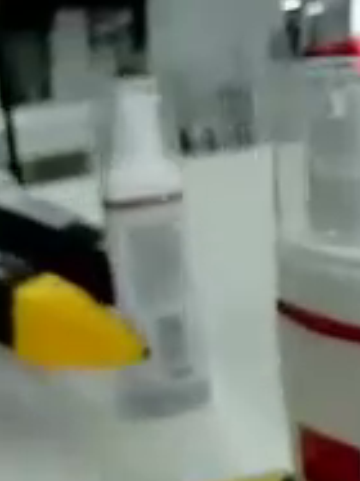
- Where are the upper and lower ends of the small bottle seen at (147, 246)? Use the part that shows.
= (129, 78) and (181, 412)
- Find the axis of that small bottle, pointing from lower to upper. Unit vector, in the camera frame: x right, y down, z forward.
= (-0.14, -0.95, -0.27)
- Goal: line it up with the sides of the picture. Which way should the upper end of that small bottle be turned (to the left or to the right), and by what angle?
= turn it right by 9 deg
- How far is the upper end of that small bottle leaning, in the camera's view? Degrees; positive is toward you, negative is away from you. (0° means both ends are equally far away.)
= 17
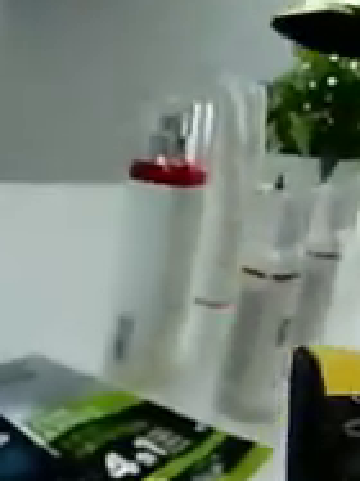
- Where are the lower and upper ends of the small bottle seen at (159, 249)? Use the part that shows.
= (134, 385) and (176, 111)
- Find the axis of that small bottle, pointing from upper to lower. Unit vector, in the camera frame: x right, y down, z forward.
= (-0.14, 0.98, 0.14)
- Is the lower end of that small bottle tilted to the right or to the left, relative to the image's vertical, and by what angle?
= left by 9 deg
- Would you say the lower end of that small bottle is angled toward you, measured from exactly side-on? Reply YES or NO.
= NO
